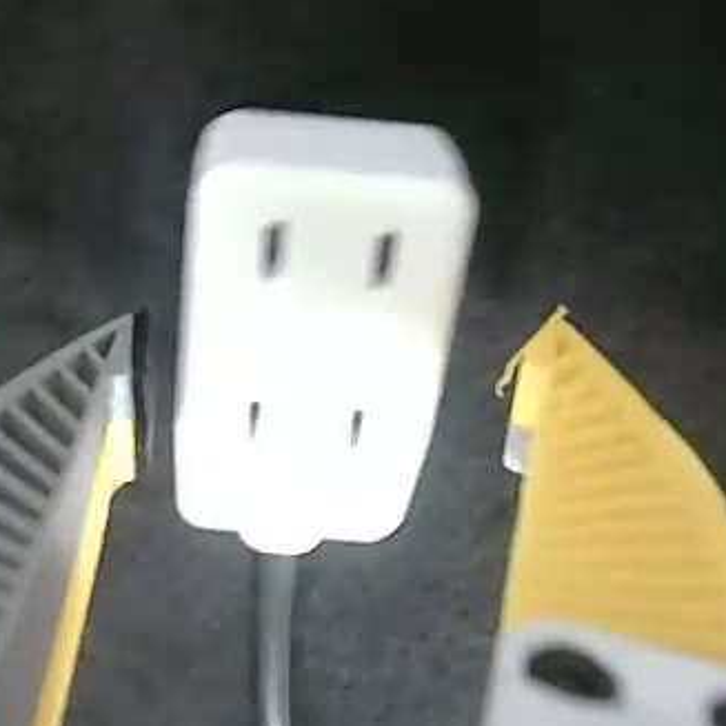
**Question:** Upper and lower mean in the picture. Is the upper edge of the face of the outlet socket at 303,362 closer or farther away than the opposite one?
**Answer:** Closer.

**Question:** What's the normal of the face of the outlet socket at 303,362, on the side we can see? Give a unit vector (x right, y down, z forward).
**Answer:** x=0.03, y=0.57, z=-0.82

